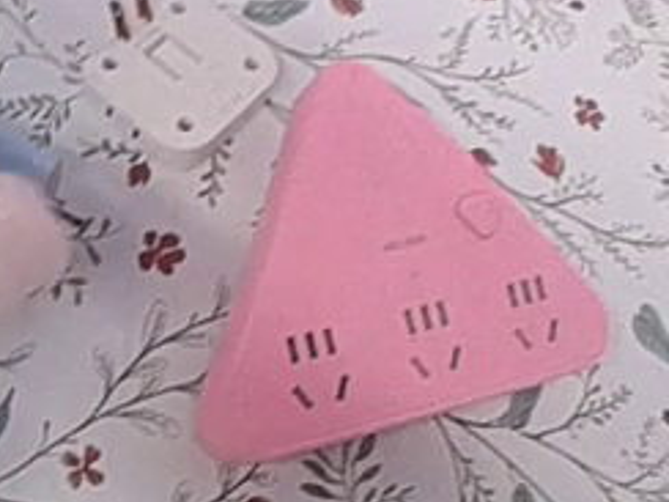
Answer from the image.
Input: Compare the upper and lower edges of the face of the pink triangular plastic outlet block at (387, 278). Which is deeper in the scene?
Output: The upper edge.
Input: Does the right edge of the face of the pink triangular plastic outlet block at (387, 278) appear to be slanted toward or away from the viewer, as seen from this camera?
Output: Away from the viewer.
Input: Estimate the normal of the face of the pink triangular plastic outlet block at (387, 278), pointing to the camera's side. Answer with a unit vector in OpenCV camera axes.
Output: x=0.38, y=-0.27, z=-0.89
